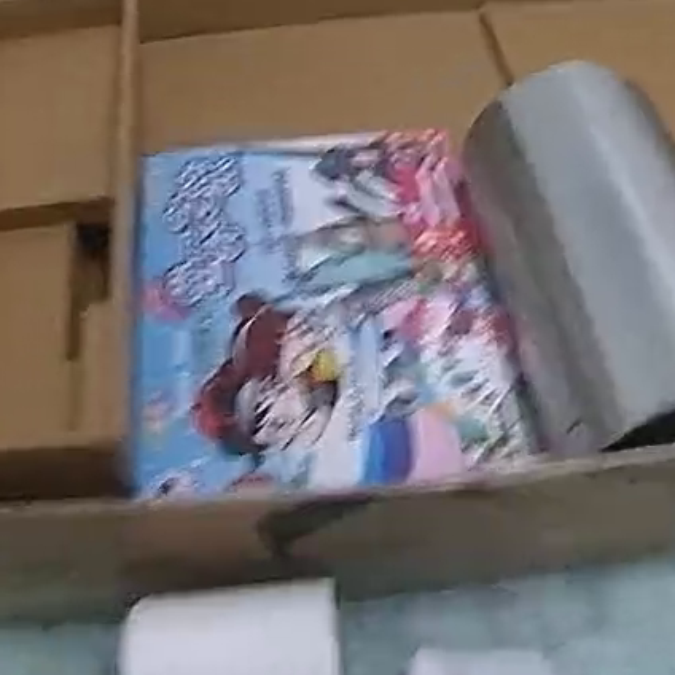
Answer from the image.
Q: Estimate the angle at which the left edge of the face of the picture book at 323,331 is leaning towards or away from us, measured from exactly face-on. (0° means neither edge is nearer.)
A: 0 deg
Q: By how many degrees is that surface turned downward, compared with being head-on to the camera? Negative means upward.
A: -42
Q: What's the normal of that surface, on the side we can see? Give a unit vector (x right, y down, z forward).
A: (0.01, -0.66, -0.75)
